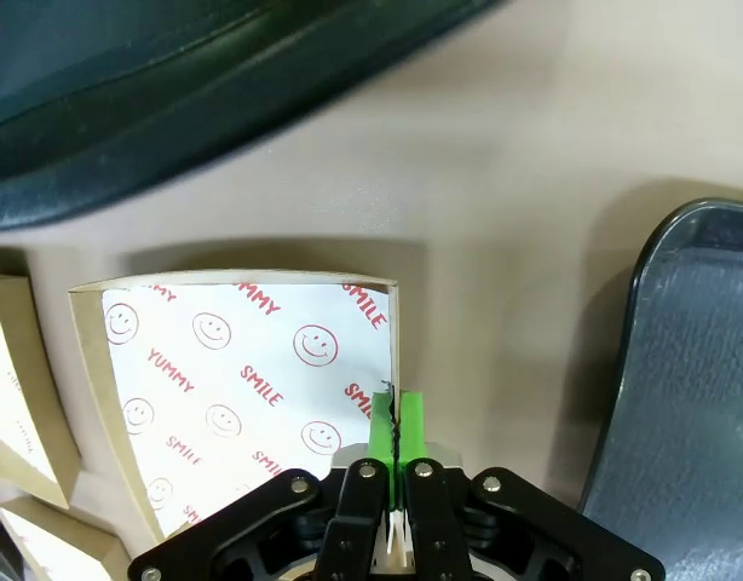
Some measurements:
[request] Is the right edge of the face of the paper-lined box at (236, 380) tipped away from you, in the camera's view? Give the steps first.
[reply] Normal (right, down, forward): (-0.11, 0.28, -0.95)
Result: No
